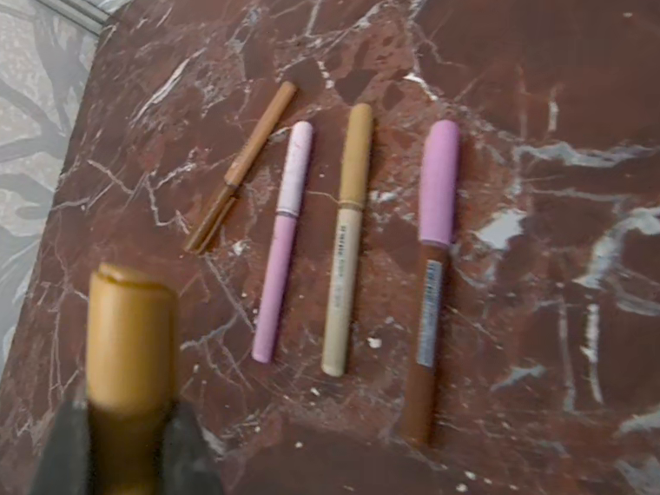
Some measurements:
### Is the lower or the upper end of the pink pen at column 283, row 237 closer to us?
Lower

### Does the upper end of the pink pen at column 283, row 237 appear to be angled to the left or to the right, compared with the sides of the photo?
Right

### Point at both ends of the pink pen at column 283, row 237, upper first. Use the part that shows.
column 304, row 121 and column 260, row 361

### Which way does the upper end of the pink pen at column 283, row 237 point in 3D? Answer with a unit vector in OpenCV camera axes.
[0.20, -0.96, 0.19]

